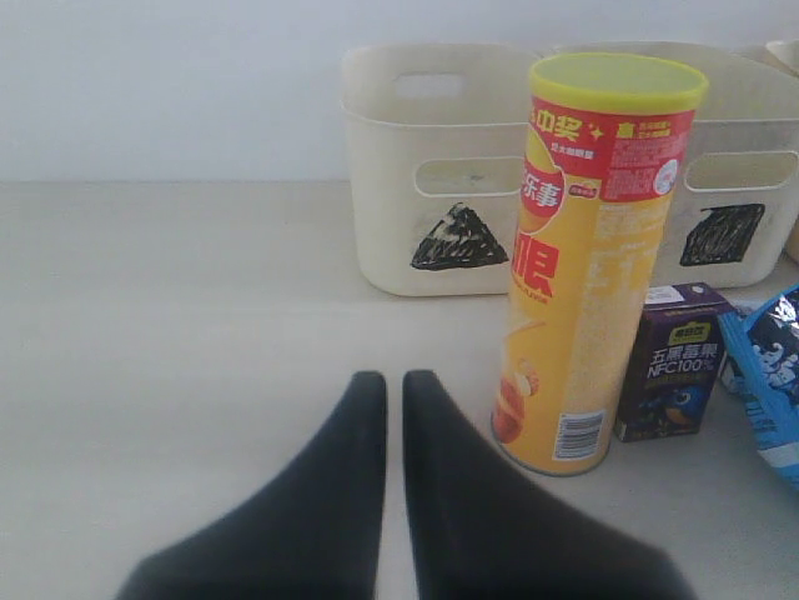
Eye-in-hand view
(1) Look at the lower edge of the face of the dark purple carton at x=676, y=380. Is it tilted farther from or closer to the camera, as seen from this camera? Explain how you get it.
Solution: Normal (right, down, forward): x=0.18, y=0.59, z=-0.79
Result: Farther.
